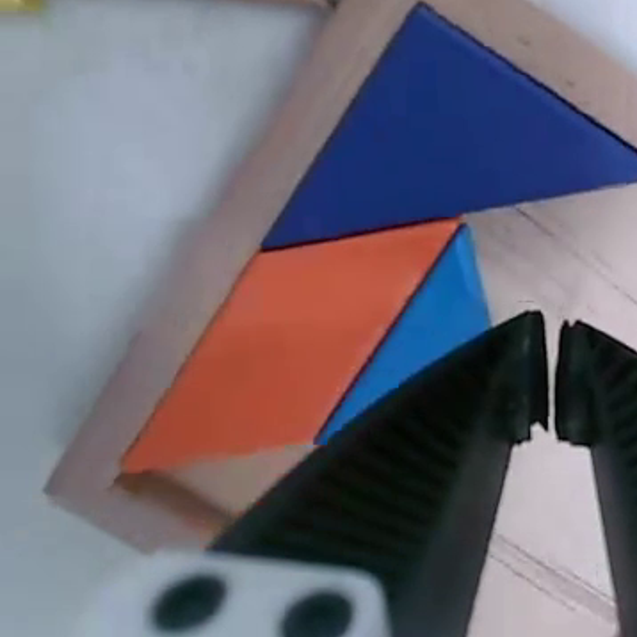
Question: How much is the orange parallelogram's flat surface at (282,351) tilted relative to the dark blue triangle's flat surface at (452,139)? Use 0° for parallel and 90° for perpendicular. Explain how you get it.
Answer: Normal (right, down, forward): (-0.26, 0.40, -0.88)
Other normal: (-0.27, 0.42, -0.87)
Result: 1°.

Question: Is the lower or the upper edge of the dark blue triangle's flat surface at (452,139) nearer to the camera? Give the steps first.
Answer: Normal (right, down, forward): (-0.27, 0.42, -0.87)
Result: The upper edge.

